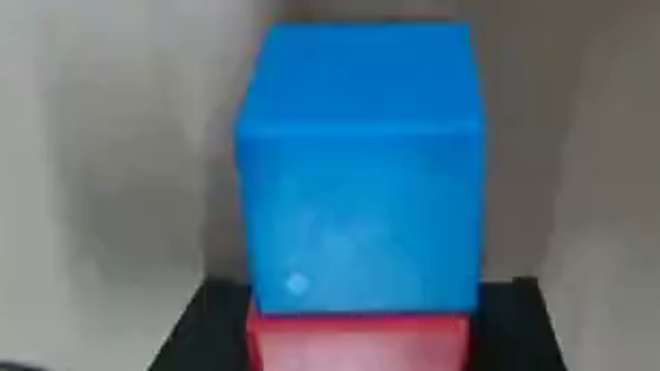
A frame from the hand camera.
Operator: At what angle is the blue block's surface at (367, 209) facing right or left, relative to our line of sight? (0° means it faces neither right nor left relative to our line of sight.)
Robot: 0 degrees.
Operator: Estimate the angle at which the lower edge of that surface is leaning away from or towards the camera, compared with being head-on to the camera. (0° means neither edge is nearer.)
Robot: 31 degrees away from the camera.
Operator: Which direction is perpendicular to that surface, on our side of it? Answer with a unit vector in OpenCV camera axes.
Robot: x=-0.05, y=0.49, z=-0.87
